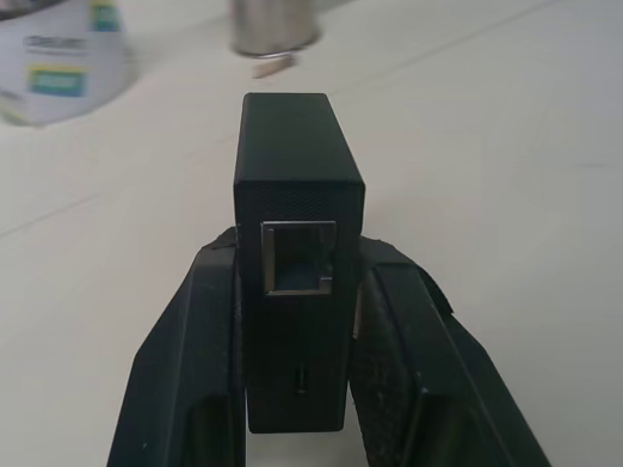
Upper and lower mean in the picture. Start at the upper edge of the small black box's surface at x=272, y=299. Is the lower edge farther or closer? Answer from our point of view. Farther
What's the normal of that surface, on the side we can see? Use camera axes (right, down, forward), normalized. (0.10, 0.40, -0.91)
